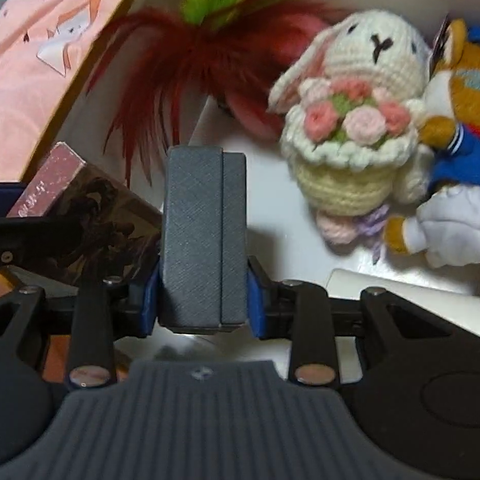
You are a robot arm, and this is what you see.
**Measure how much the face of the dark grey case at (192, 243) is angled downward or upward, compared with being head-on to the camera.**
15° up

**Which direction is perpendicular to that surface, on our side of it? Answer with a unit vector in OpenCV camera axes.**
(0.07, -0.27, -0.96)

